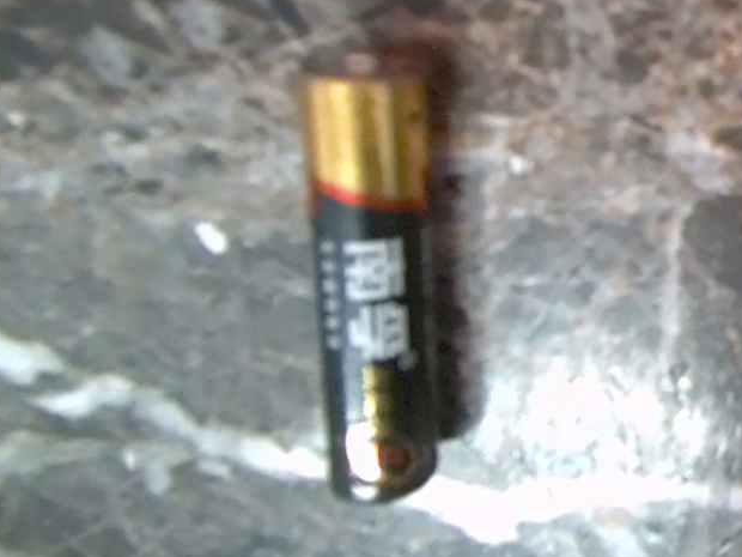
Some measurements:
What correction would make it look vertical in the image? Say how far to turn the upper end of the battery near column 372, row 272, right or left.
Turn it 3° right.
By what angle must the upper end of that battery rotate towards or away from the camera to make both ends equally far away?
Turn it 22° away from the camera.
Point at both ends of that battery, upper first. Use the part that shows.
column 359, row 50 and column 386, row 500
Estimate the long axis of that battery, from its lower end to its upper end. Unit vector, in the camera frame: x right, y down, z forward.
x=-0.08, y=-0.93, z=-0.36
